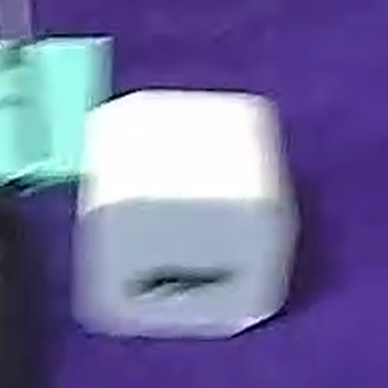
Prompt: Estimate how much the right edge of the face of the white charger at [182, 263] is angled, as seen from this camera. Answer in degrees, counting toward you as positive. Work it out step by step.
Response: Normal (right, down, forward): [0.05, 0.53, -0.85]
Result: -3

